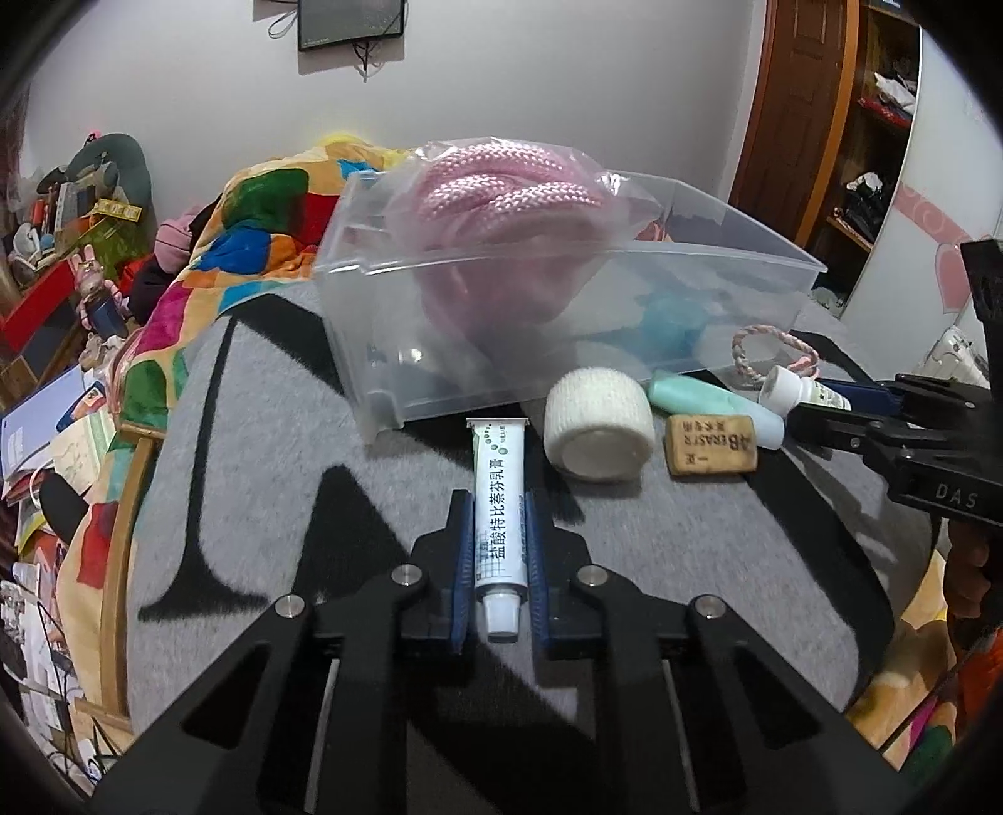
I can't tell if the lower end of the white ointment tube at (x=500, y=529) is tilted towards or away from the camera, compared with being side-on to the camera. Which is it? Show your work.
Ends: lower (x=501, y=639); upper (x=500, y=418)
Axis, upper to lower (right, down, forward): x=0.00, y=0.79, z=-0.61
Result: towards
